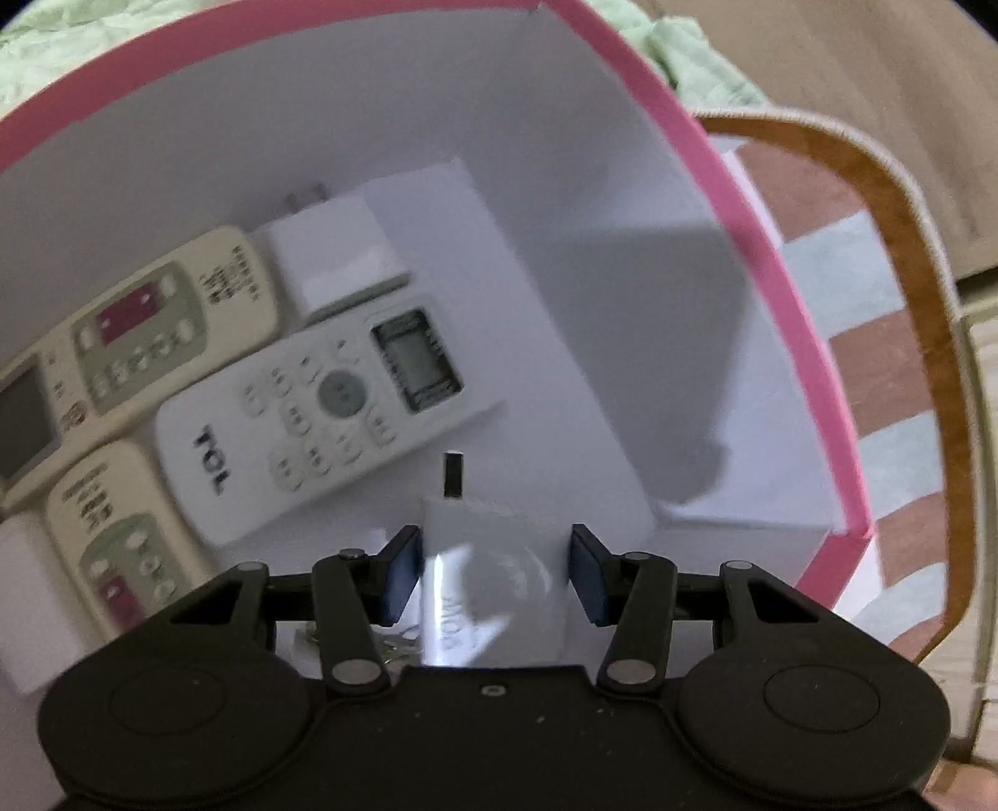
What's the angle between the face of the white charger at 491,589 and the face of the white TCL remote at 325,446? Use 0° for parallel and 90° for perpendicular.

12°

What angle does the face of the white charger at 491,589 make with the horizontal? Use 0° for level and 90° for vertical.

13°

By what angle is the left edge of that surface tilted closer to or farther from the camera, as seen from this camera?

Closer to the camera by 7°

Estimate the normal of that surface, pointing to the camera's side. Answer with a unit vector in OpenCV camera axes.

(0.13, -0.19, -0.97)

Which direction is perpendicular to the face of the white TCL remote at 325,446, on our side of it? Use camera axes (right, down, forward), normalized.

(0.34, -0.15, -0.93)

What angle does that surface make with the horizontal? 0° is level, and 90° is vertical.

2°

